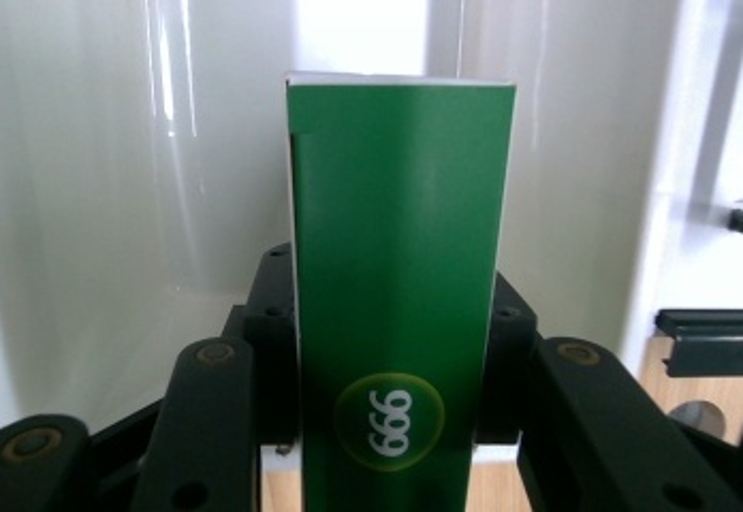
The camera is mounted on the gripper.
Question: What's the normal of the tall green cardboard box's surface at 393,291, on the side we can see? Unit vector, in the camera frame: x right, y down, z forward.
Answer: [0.11, 0.30, -0.95]

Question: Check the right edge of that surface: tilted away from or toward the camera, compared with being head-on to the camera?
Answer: away

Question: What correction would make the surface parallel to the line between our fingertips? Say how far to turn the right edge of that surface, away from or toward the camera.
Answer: turn it 1 degree toward the camera

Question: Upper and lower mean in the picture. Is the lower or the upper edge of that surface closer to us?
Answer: upper

